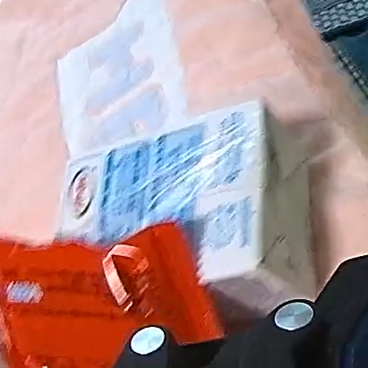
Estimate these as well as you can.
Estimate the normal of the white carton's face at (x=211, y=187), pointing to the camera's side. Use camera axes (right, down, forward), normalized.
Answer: (-0.57, -0.48, -0.66)
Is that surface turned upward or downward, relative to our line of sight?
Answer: Up.
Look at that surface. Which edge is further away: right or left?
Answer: Left.
